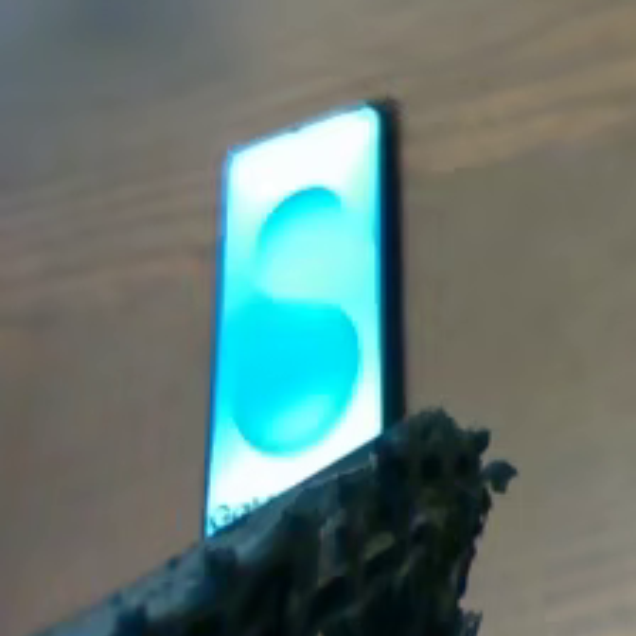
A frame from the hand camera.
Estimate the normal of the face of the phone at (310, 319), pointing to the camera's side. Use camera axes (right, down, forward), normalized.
[-0.69, -0.19, -0.70]
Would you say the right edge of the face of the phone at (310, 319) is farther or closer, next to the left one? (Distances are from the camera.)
Closer
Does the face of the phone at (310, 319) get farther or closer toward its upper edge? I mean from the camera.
Farther
